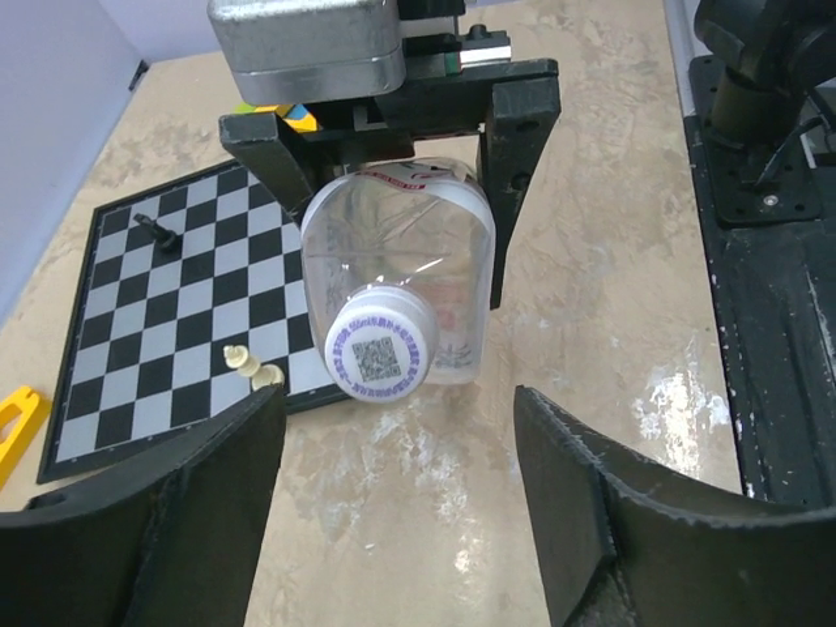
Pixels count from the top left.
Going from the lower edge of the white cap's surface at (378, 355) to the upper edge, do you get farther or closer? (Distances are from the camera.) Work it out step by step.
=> Normal (right, down, forward): [-0.11, 0.32, -0.94]
Result: closer
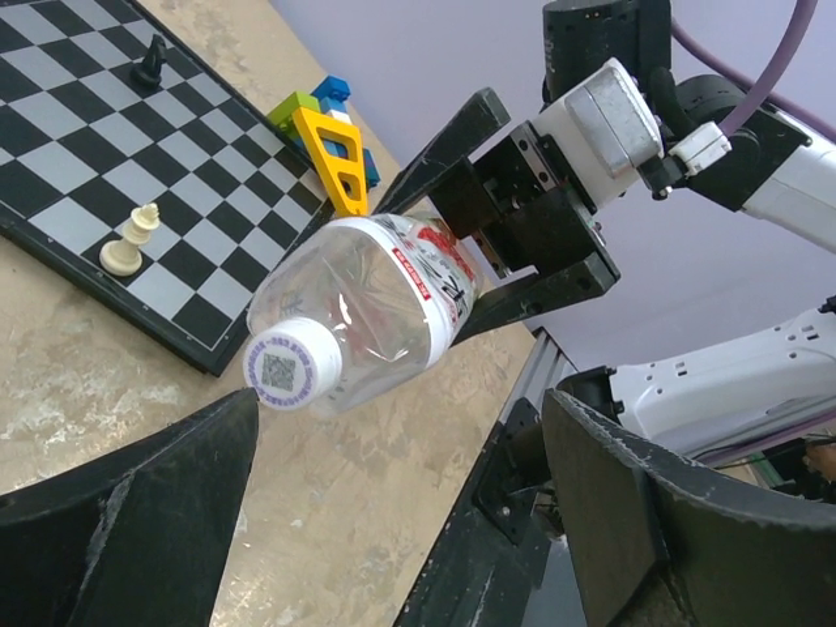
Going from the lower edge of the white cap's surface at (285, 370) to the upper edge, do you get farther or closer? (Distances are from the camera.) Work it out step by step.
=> Normal (right, down, forward): [-0.21, 0.15, -0.97]
Result: closer
